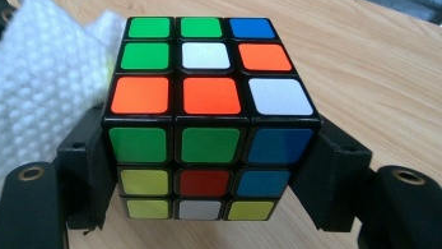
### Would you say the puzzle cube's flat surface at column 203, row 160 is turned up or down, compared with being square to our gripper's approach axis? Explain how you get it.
Normal (right, down, forward): [0.15, 0.69, -0.71]
Fingers: [-0.17, -0.36, 0.92]
Result: down

